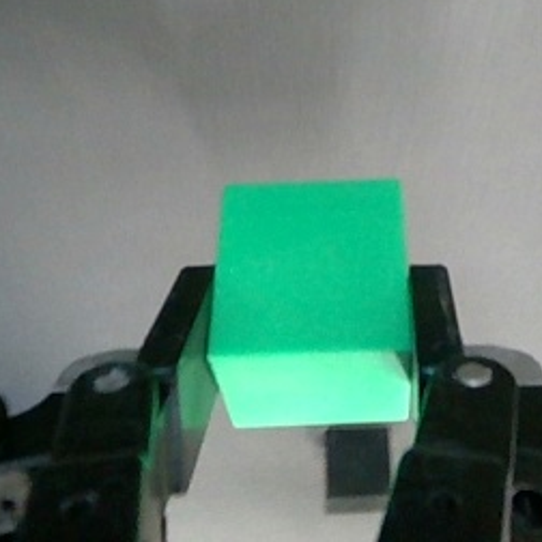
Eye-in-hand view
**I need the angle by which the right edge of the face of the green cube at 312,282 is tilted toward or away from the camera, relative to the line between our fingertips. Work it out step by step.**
Normal (right, down, forward): x=-0.12, y=-0.51, z=-0.85
Line between the fingertips: x=0.99, y=0.00, z=-0.12
Result: 1° toward

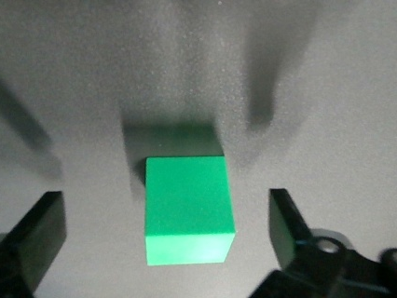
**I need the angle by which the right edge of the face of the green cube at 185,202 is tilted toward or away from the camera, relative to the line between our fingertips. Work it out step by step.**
Normal (right, down, forward): x=0.08, y=-0.53, z=-0.84
Line between the fingertips: x=1.00, y=-0.02, z=0.01
Result: 5° away

